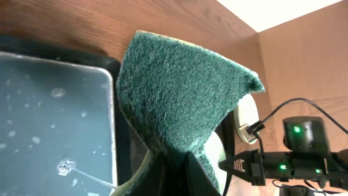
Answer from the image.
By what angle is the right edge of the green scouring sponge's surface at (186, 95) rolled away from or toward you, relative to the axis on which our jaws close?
7° away
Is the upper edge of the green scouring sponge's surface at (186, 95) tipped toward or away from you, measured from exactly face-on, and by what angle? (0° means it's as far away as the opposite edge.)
8° toward
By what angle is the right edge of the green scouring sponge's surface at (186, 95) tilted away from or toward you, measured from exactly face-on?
10° away
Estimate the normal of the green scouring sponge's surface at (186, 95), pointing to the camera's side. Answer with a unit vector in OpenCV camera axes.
(0.11, 0.15, -0.98)
